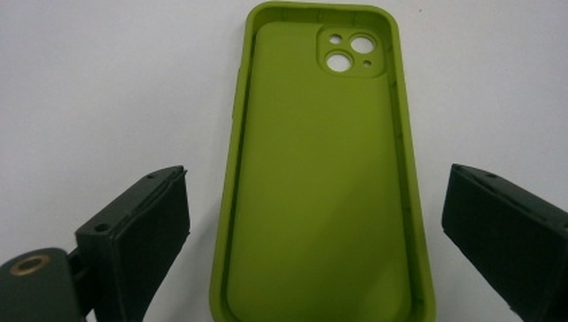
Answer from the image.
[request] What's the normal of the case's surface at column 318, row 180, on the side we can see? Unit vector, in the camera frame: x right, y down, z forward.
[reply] x=0.01, y=-0.38, z=-0.92
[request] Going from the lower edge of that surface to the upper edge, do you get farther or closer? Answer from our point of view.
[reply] farther
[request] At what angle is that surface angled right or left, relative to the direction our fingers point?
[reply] 1° right
